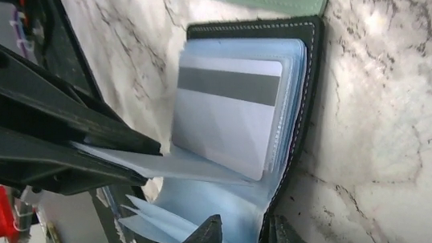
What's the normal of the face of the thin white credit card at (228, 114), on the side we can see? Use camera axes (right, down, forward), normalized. [-0.77, -0.01, -0.63]
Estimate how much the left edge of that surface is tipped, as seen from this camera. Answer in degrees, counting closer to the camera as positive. -49
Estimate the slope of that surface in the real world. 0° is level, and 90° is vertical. 6°
